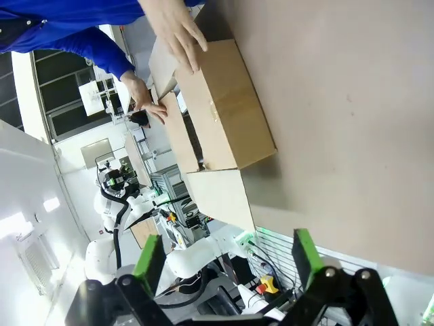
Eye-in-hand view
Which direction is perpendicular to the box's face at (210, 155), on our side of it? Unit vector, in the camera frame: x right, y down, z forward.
[-0.85, 0.36, -0.38]
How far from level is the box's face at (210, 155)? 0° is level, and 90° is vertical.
1°.
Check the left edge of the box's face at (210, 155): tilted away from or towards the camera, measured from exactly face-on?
Away.
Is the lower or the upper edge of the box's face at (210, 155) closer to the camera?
Upper.
